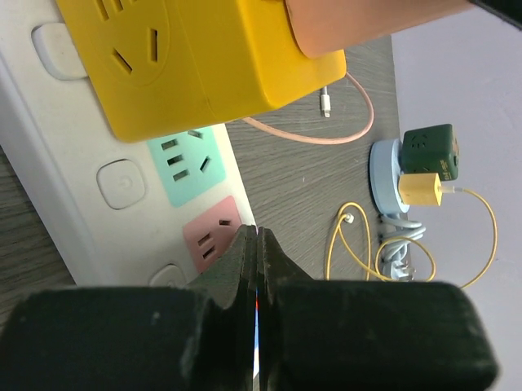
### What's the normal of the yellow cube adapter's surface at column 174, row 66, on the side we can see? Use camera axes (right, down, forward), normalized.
[-0.47, 0.48, -0.74]

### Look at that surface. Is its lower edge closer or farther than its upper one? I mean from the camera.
Farther.

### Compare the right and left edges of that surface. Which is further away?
The left edge.

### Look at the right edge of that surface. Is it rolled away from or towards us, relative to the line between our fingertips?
Towards us.

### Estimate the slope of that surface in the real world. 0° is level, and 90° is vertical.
88 deg.

